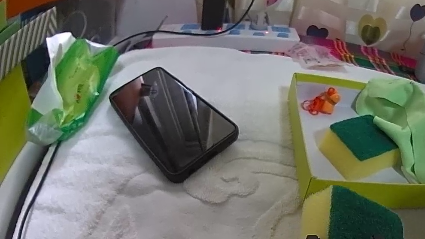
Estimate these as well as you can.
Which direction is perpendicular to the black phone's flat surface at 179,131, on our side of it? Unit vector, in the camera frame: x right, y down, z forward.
x=-0.08, y=-0.74, z=-0.67
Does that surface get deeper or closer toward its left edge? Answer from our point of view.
deeper
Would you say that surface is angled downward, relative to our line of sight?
no
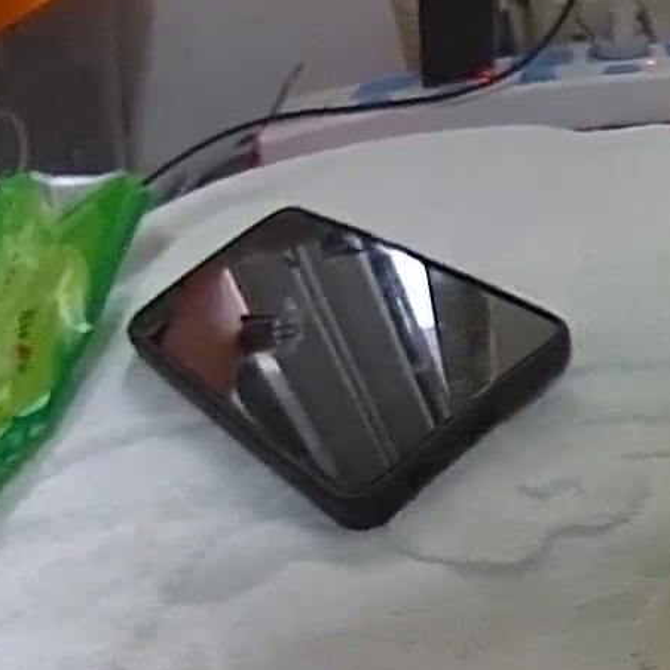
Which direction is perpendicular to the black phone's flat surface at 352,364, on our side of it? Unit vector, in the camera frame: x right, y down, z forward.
x=-0.30, y=-0.79, z=-0.53
